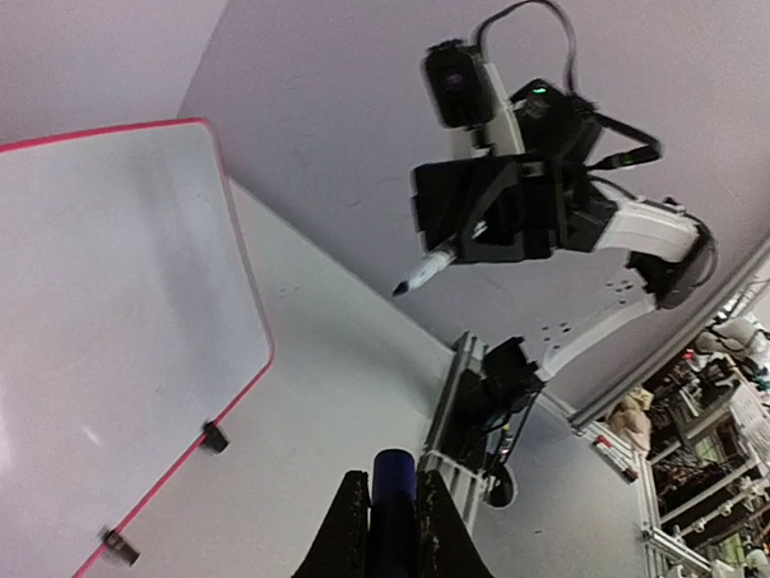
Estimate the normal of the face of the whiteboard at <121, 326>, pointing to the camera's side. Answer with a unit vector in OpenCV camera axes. [0.94, -0.08, -0.33]
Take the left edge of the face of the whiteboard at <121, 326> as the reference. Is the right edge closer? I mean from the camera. No
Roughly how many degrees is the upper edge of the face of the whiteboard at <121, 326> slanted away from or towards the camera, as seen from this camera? 1 degree away
